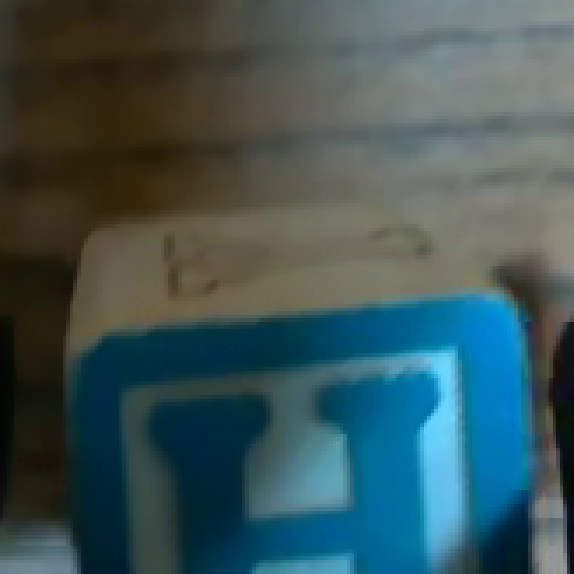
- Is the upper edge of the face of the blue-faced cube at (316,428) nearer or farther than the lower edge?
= Nearer
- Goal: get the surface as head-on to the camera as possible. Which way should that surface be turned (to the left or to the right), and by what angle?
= Turn it 4 degrees left
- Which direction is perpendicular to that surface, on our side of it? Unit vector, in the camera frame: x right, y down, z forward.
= (0.03, 0.29, -0.96)
